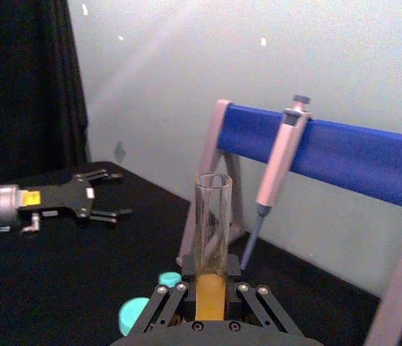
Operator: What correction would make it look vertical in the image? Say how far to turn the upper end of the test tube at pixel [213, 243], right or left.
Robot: turn it 2° left
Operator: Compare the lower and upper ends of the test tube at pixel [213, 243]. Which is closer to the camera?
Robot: upper
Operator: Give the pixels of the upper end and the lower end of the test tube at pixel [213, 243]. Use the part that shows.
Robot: [215, 173] and [210, 320]
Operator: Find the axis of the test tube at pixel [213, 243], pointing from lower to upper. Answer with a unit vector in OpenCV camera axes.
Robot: (0.01, -0.93, -0.37)
